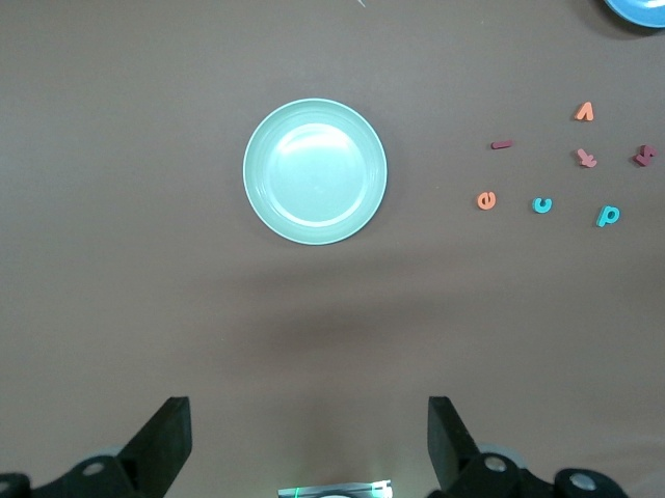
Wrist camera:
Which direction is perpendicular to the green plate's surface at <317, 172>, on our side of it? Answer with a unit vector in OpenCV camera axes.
(0.00, 0.18, -0.98)

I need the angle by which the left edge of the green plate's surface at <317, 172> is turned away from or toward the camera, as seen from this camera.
Away from the camera by 2 deg

